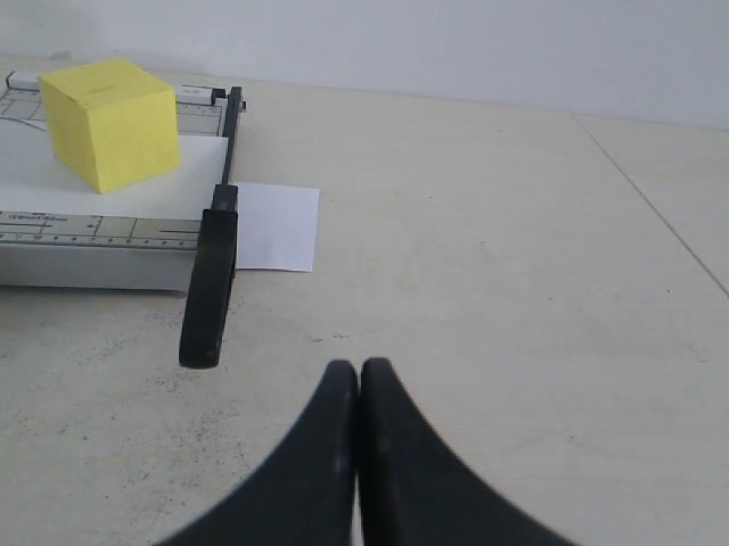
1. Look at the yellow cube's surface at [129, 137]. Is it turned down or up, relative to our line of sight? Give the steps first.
Normal (right, down, forward): (0.76, 0.50, -0.41)
Result: Down
